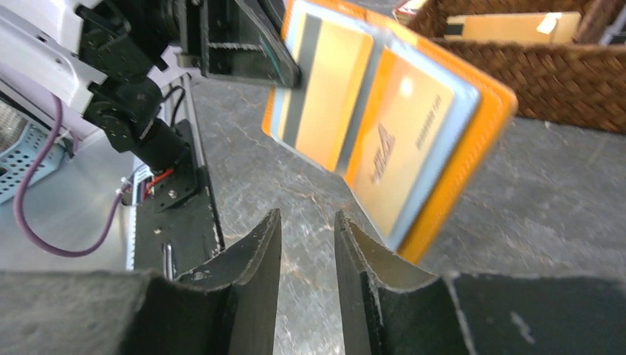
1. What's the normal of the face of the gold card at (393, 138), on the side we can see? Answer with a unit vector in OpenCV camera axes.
(-0.92, 0.05, -0.38)
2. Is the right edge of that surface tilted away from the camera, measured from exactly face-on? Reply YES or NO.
NO
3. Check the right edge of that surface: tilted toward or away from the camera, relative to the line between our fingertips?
Toward
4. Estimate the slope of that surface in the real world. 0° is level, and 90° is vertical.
54°
